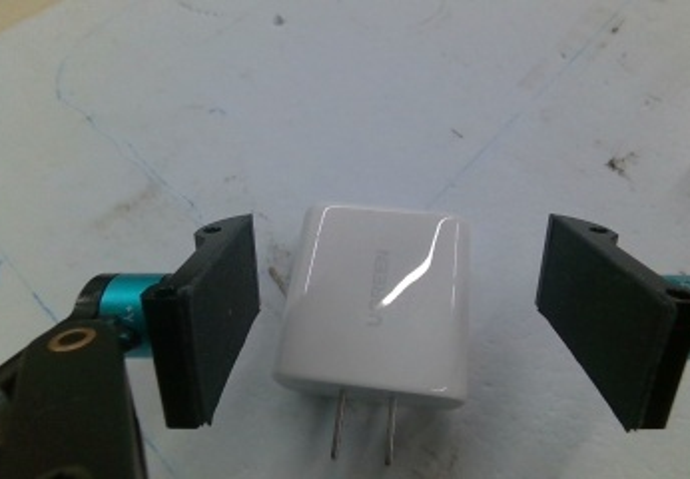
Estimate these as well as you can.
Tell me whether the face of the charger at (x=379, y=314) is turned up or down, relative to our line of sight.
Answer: Up
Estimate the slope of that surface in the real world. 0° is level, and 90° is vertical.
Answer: 1°
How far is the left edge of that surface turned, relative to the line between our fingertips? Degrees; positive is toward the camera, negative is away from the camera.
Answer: -1
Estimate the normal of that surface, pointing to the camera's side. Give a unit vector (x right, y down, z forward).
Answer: (-0.05, -0.45, -0.89)
